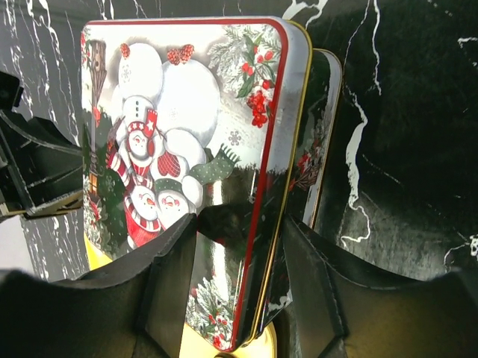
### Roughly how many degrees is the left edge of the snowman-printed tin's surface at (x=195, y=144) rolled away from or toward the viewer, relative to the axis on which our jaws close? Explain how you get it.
Normal (right, down, forward): x=-0.62, y=0.14, z=-0.77
Line between the fingertips: x=1.00, y=-0.01, z=-0.01
Result: away from the viewer by 37 degrees

